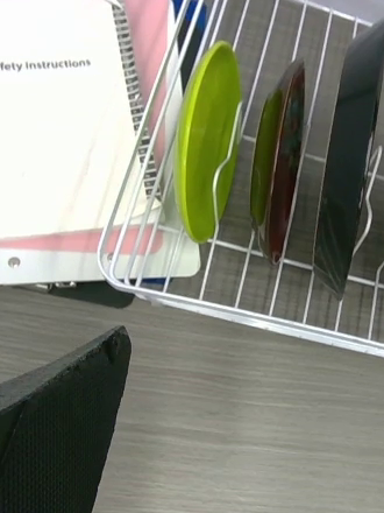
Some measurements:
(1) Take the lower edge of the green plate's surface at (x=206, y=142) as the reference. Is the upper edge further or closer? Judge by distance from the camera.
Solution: Closer.
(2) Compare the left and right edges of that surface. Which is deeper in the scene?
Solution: The right edge.
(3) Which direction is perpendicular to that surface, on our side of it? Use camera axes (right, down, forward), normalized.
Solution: x=0.94, y=0.19, z=-0.29
